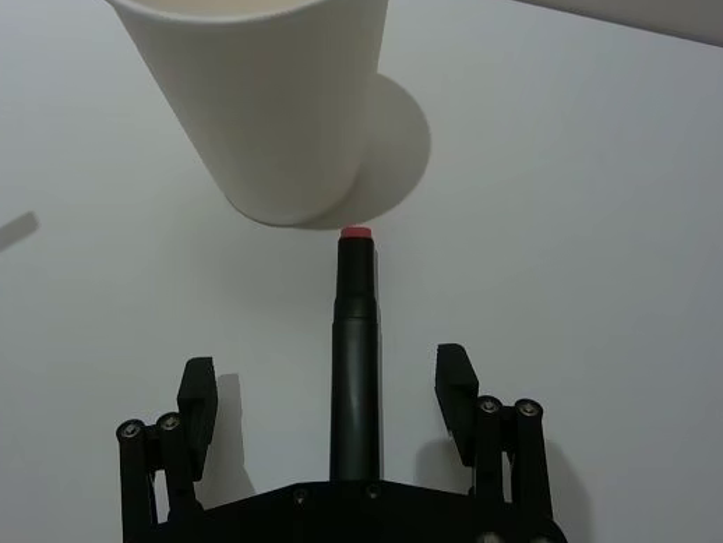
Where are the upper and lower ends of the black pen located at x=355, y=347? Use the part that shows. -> x=357, y=226 and x=353, y=480
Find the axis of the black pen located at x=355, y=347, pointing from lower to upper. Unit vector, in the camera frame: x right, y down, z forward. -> (0.01, -0.93, 0.38)
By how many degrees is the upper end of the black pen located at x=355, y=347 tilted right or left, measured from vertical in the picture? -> Right by 1°.
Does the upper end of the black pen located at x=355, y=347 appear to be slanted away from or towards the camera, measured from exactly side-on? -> Away.
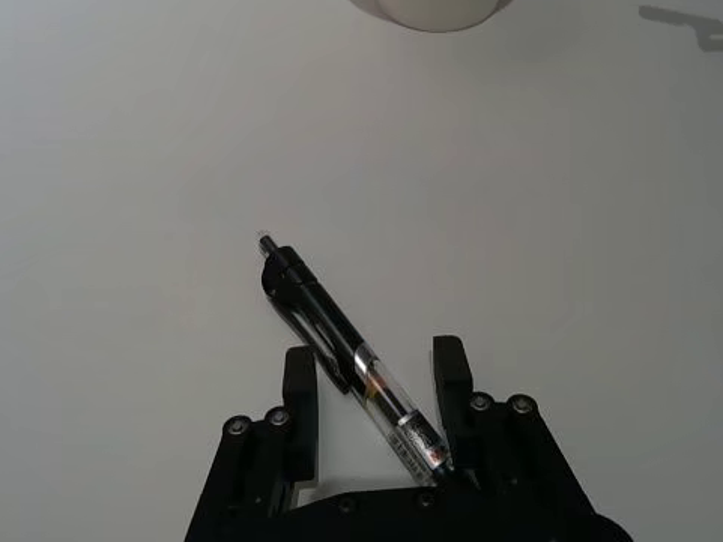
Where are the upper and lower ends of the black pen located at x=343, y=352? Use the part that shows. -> x=253, y=240 and x=443, y=476
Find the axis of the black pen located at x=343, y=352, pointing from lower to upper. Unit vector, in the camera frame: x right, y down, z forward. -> (-0.63, -0.70, 0.34)
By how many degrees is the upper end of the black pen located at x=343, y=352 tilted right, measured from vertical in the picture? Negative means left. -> -39
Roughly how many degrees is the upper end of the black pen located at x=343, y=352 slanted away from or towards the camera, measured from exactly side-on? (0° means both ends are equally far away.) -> Away by 16°.
